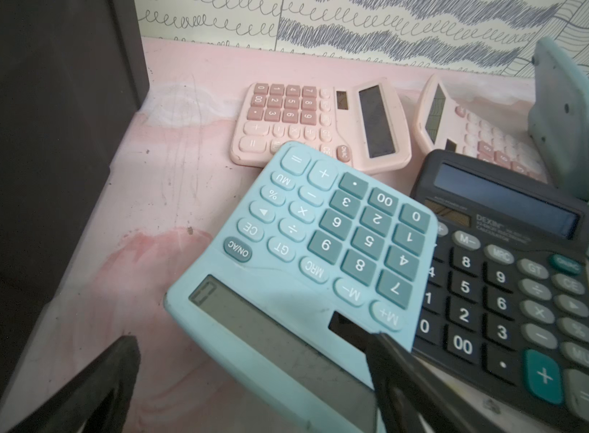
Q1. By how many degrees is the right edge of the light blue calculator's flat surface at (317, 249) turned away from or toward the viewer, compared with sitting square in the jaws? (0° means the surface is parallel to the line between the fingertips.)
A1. away by 5°

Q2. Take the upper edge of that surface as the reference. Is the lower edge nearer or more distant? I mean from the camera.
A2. nearer

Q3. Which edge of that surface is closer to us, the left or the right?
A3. left

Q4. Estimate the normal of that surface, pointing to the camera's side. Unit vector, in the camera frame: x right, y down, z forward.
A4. x=0.22, y=-0.49, z=-0.84

